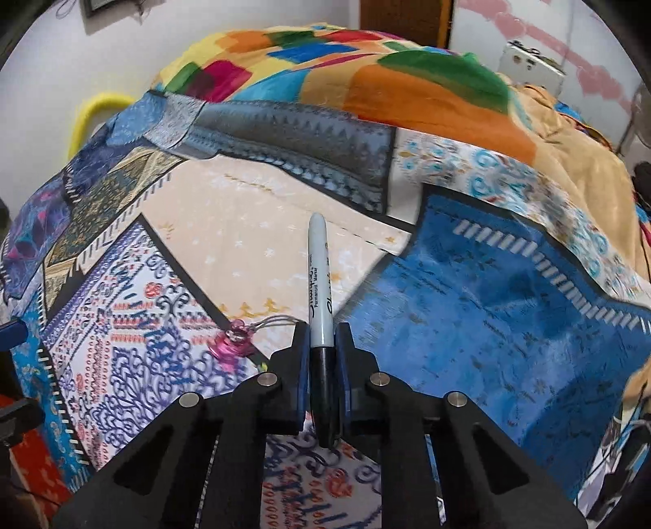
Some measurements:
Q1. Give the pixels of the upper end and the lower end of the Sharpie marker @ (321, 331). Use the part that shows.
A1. (316, 212) and (326, 448)

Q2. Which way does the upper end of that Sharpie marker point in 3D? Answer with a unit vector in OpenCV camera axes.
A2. [-0.05, -0.82, 0.56]

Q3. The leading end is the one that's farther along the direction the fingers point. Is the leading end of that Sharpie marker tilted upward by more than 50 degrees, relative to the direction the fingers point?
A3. no

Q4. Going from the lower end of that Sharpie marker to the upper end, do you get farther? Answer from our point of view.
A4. yes

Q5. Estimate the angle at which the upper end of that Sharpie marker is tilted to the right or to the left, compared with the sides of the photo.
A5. to the left by 2 degrees

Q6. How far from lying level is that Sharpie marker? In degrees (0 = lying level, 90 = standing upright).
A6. 4 degrees

